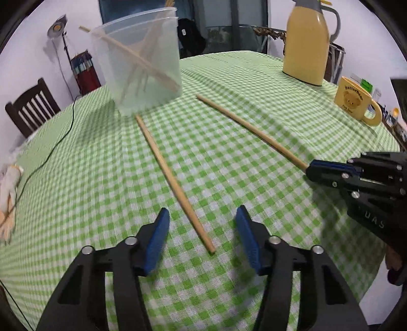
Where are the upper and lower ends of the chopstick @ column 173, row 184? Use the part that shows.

column 137, row 114 and column 214, row 252

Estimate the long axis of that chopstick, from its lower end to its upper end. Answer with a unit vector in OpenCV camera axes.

(-0.51, -0.64, 0.58)

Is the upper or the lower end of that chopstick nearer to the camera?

the lower end

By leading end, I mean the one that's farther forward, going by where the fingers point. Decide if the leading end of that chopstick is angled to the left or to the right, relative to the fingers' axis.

to the left

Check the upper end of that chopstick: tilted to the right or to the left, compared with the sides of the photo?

to the left

